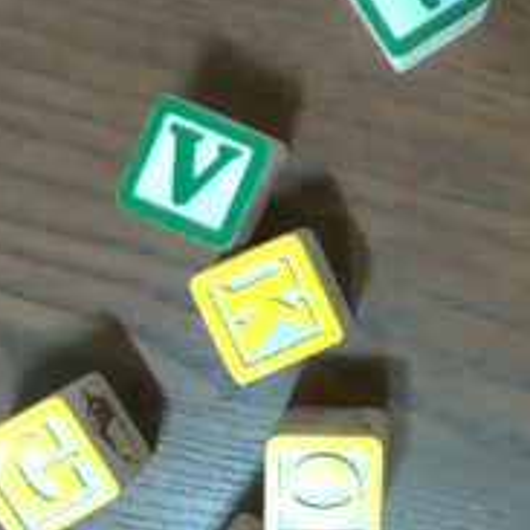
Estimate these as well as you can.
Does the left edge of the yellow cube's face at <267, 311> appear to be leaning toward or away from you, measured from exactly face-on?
Away from me
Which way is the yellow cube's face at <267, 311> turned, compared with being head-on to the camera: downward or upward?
Downward
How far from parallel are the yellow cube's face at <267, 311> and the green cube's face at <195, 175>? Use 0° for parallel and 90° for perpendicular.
2°
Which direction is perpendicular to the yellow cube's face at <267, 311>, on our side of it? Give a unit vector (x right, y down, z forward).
[-0.15, 0.11, -0.98]
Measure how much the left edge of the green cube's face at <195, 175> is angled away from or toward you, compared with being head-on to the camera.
Away from me by 13°
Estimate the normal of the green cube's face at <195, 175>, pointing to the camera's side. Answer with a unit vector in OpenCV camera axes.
[-0.15, 0.08, -0.99]
